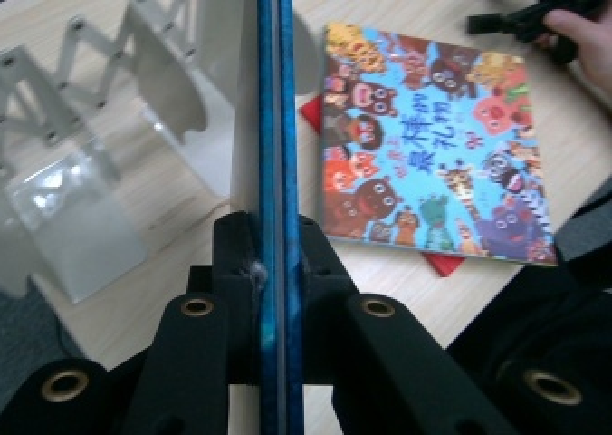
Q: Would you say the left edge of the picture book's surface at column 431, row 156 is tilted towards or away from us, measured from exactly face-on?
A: Towards us.
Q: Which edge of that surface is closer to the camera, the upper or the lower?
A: The lower edge.
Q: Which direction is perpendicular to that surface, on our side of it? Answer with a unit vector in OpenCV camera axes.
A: (0.31, -0.29, -0.91)
